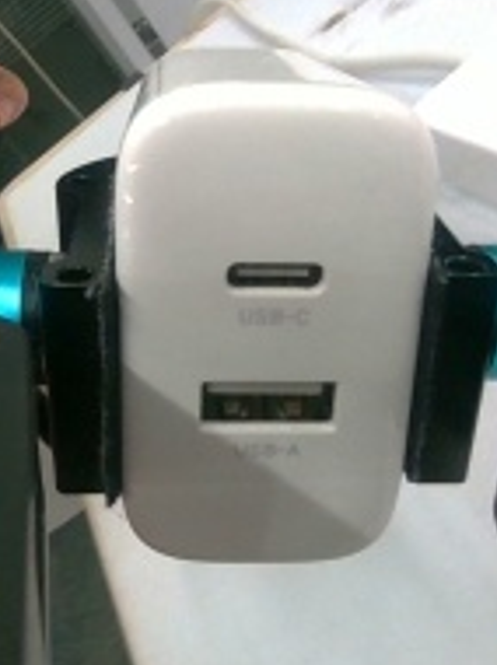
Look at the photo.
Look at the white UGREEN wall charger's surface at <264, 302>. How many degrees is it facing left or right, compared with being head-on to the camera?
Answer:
right by 10°
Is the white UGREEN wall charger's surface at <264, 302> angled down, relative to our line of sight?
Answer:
yes
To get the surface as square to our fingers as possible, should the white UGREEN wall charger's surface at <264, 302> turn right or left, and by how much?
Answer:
turn it left by 3°
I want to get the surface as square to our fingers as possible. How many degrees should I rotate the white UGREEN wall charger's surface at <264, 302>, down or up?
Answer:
turn it up by 4°
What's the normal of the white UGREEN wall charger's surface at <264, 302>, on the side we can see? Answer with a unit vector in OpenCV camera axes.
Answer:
[0.14, 0.47, -0.87]
